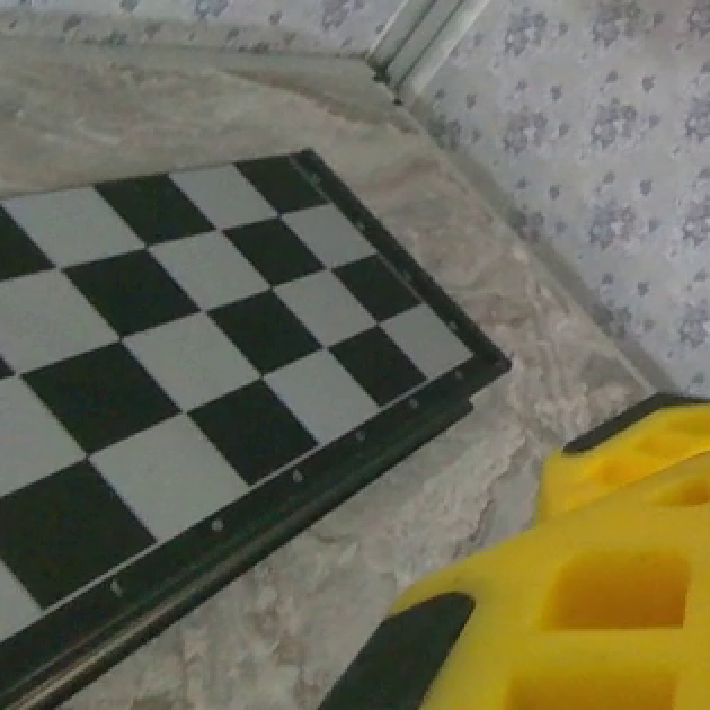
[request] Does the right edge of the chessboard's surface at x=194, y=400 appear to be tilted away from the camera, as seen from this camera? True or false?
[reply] true
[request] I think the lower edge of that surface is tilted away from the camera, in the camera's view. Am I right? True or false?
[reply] false
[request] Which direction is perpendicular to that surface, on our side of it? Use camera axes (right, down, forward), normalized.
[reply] [0.47, -0.61, -0.64]
